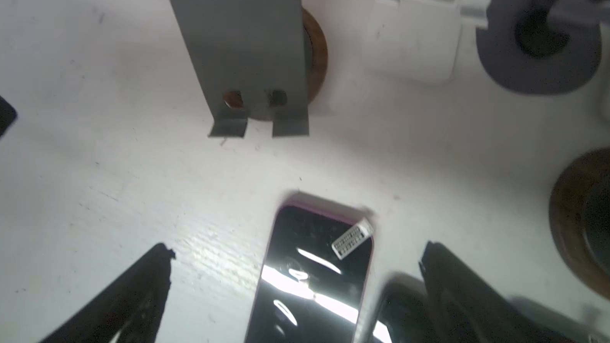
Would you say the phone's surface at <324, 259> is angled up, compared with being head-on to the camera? no
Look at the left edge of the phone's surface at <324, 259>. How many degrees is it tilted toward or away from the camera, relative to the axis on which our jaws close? 11° away from the camera
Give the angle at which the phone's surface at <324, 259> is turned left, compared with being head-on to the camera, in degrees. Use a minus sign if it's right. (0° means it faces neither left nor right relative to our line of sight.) 7
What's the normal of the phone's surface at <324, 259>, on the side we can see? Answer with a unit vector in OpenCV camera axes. x=-0.17, y=0.24, z=-0.96
